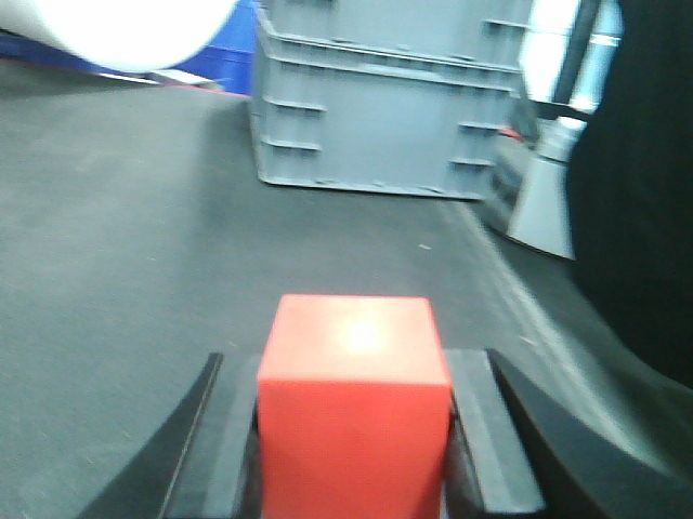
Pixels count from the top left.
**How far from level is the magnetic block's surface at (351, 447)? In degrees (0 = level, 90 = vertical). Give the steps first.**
Normal (right, down, forward): (0.00, 0.38, -0.93)
Up: (0.16, -0.86, -0.48)
Result: 84 degrees

